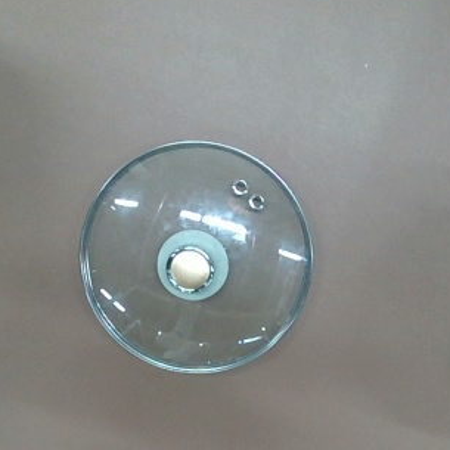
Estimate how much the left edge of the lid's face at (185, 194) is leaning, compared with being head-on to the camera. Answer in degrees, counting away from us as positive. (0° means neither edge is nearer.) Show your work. Normal (right, down, forward): [-0.02, 0.09, -1.00]
Result: 5
